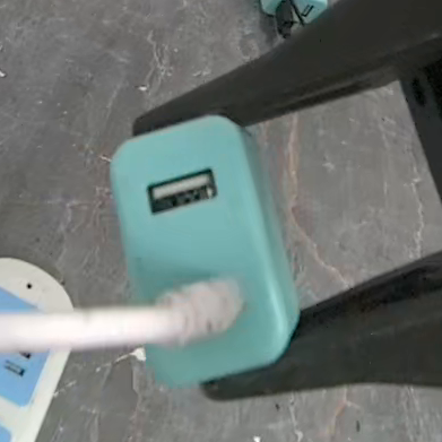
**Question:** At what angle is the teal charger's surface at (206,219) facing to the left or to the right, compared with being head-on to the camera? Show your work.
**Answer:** Normal (right, down, forward): [-0.10, 0.03, -0.99]
Result: to the left by 7 degrees

